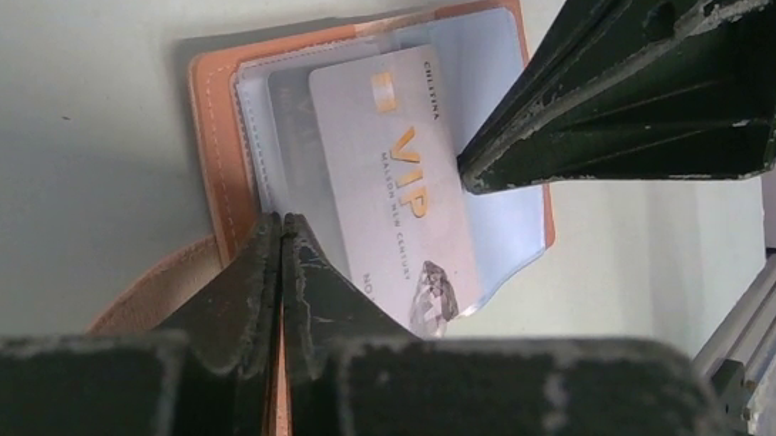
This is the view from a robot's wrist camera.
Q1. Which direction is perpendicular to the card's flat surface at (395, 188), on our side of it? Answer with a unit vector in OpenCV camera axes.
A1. (0.73, 0.02, -0.68)

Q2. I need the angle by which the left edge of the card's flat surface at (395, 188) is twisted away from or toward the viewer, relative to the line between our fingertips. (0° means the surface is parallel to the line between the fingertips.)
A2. 38° toward

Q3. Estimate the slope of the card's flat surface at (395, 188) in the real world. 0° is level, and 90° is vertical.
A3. 4°

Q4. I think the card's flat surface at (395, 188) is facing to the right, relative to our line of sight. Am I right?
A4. yes

